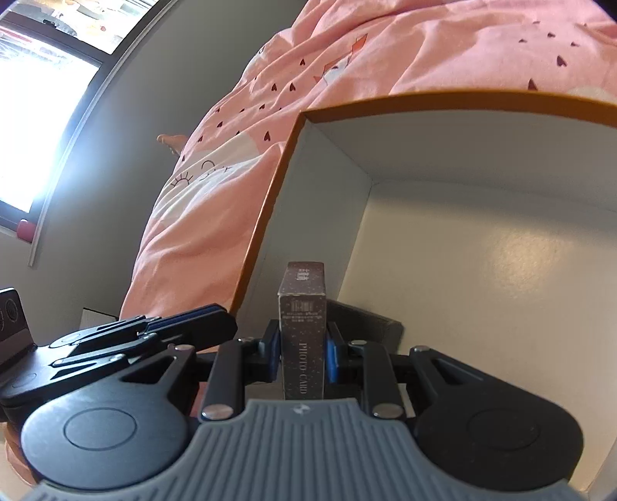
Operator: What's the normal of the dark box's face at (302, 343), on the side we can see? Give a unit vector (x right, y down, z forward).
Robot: x=-0.03, y=0.15, z=-0.99
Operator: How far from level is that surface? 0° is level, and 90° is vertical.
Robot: 45 degrees
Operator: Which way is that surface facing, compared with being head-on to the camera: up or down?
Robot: down
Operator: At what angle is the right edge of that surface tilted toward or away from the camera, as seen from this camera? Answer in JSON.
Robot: {"direction": "toward", "degrees": 3}
